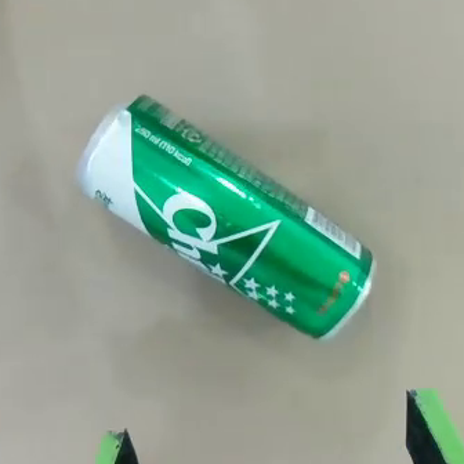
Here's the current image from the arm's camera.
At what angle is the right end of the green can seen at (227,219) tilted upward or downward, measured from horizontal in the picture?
34 deg down.

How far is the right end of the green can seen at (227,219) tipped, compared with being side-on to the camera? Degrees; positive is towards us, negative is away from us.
-4

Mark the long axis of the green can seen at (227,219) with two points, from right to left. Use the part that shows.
(358,309) and (95,131)

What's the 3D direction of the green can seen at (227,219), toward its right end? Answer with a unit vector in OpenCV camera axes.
[0.82, 0.56, 0.09]

